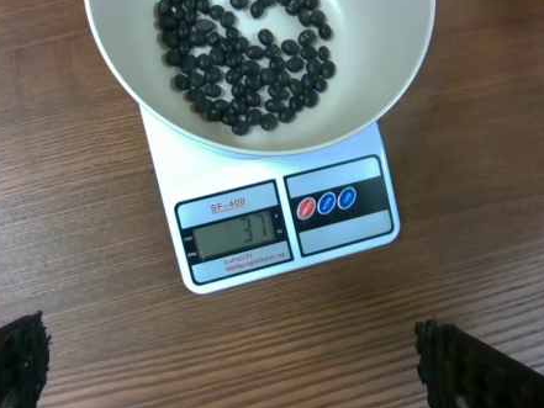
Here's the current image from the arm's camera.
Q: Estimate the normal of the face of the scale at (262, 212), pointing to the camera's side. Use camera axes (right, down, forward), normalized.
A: (0.18, 0.04, -0.98)
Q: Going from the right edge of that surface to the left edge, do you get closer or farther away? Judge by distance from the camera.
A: closer
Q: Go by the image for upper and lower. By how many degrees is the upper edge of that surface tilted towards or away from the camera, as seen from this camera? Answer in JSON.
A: {"direction": "towards", "degrees": 4}
